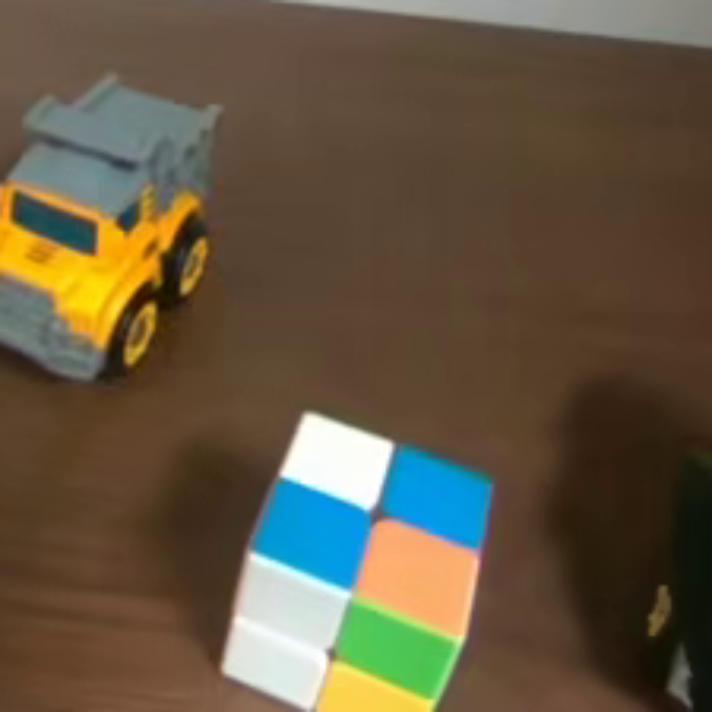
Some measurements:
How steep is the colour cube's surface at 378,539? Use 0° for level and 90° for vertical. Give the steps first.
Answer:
Normal (right, down, forward): x=0.21, y=-0.71, z=-0.67
Up: x=0.22, y=-0.73, z=-0.65
Result: 1°
